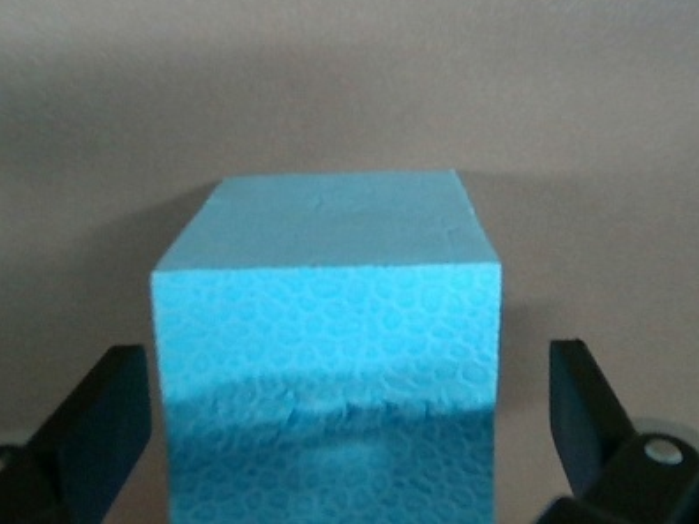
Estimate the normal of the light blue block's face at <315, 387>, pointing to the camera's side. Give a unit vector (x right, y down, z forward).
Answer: [-0.02, 0.36, -0.93]
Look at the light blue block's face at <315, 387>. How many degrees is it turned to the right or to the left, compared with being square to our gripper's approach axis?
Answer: Right by 2 degrees
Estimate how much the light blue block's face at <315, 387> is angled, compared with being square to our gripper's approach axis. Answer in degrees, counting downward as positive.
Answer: 2
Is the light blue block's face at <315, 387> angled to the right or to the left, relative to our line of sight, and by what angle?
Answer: Left by 4 degrees
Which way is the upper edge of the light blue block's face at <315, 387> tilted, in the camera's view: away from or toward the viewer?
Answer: Toward
